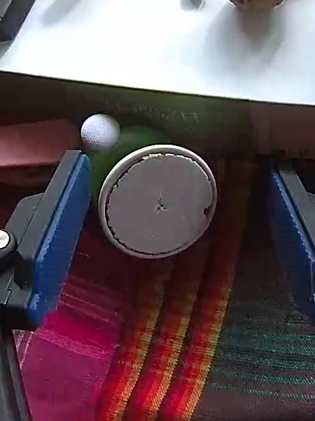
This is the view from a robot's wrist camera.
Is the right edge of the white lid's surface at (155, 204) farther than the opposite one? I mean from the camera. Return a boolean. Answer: true
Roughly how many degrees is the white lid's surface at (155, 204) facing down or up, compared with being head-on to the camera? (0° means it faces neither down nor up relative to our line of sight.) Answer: down by 22 degrees
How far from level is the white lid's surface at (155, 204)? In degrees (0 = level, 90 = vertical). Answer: 51 degrees
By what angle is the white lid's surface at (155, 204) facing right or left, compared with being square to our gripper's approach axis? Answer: right by 14 degrees
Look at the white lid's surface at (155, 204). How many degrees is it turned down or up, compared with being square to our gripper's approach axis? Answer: up by 13 degrees
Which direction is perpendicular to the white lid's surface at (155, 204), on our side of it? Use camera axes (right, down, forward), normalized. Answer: x=0.21, y=0.38, z=-0.90
